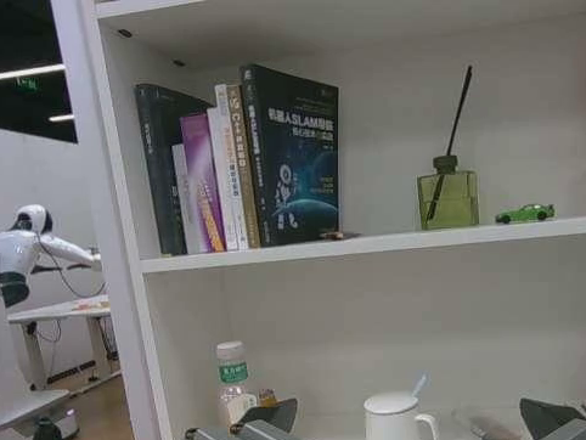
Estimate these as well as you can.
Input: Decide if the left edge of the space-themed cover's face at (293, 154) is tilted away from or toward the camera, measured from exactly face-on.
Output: Toward.
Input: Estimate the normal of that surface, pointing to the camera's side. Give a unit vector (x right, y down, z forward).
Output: (0.77, -0.04, -0.63)
